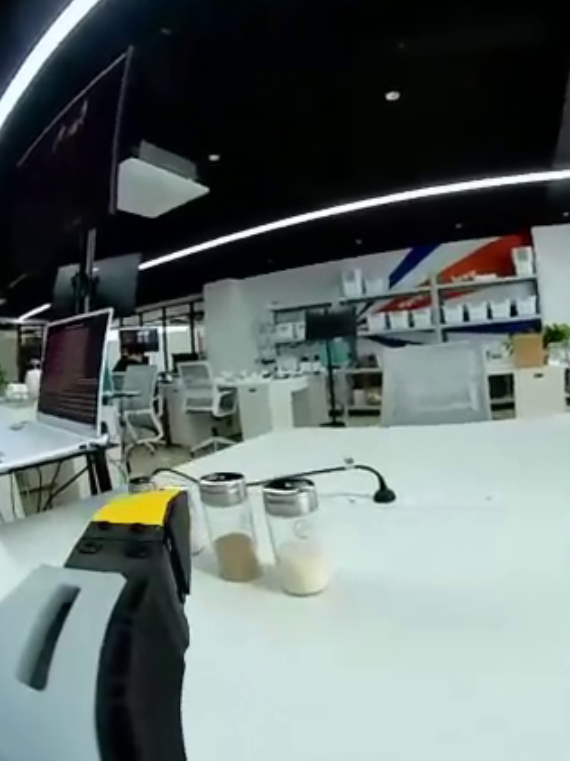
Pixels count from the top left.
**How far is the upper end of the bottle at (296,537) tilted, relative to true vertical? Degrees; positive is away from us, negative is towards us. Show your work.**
Ends: upper (288,479); lower (307,595)
Axis, lower to upper (right, down, forward): x=-0.07, y=-0.99, z=-0.08
Up: x=-0.09, y=-0.99, z=-0.06
Result: -1

